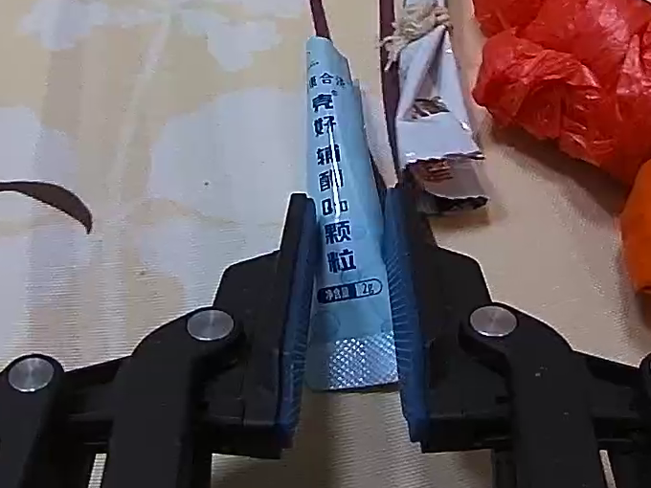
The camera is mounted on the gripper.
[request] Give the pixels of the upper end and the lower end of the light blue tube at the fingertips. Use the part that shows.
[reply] <330, 36> and <360, 388>
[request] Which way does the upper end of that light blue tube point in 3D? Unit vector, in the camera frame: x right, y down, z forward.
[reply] [-0.06, -0.92, 0.40]
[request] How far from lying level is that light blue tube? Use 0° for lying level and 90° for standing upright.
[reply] 7°.
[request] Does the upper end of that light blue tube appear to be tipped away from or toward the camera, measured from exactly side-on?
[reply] Away.
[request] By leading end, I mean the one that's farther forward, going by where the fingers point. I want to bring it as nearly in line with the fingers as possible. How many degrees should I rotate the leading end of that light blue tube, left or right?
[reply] Turn it 5° right.
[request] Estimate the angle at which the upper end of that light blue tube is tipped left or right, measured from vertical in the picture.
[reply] 5° left.
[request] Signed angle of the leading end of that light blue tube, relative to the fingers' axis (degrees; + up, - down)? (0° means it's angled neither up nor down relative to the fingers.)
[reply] 34
